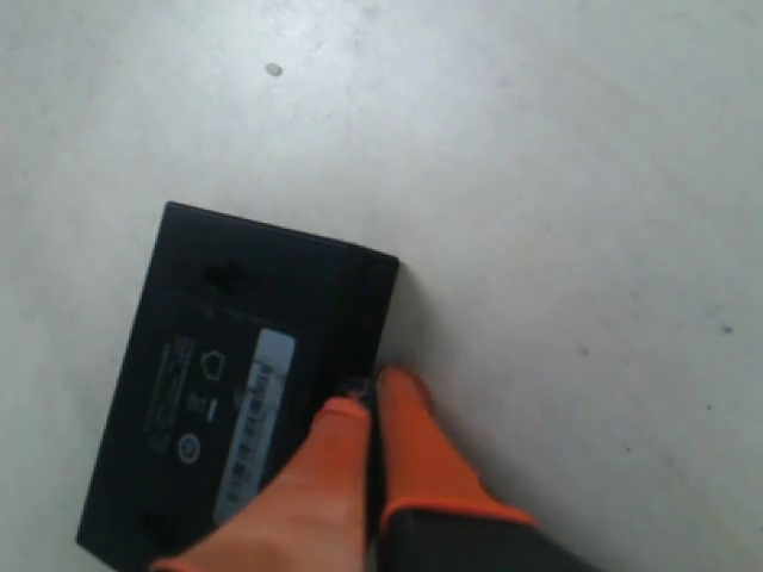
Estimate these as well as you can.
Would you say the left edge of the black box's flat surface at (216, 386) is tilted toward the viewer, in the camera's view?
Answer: no
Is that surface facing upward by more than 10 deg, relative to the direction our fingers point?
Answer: yes
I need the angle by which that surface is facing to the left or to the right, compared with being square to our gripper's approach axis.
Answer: left by 32 deg
